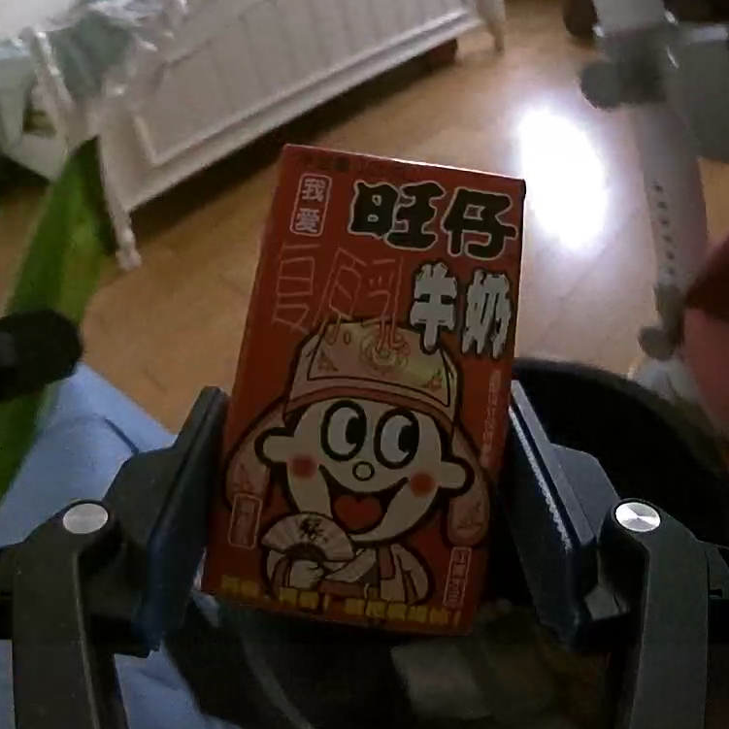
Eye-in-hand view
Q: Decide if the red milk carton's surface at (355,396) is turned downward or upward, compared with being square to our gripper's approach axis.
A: up
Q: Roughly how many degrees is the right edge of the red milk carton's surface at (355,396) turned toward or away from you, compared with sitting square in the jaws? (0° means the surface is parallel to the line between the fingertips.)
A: 3° toward
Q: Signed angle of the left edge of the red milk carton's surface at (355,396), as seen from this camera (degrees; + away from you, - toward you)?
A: 3
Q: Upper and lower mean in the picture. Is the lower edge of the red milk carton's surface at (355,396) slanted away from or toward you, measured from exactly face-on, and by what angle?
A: 3° toward
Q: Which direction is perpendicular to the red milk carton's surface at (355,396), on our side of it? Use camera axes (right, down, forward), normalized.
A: [-0.03, -0.11, -0.99]
